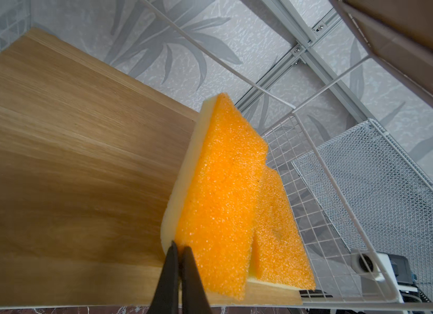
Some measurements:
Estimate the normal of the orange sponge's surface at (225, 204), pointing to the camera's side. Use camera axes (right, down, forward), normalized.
(0.74, -0.14, -0.66)
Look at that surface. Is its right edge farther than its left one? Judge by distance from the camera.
Yes.
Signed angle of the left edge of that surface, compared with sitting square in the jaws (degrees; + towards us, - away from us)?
36
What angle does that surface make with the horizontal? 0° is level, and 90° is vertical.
23°.
